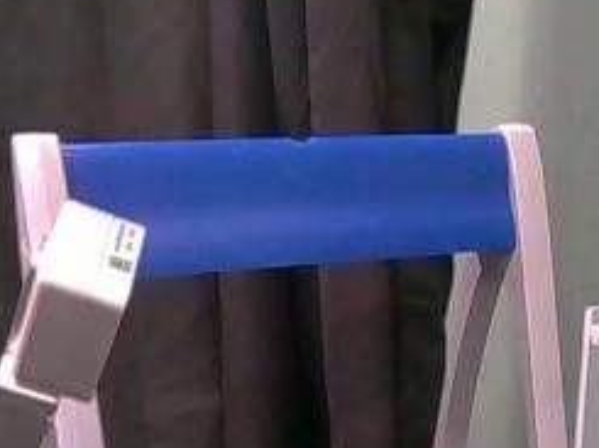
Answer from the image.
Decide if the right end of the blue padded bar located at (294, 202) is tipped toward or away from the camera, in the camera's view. away
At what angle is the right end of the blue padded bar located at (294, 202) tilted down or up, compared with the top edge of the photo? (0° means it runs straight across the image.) up by 3 deg
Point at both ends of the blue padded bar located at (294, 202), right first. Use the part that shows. (512, 192) and (71, 213)
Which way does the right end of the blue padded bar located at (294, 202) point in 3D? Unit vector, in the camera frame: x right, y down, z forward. (0.92, -0.06, 0.39)
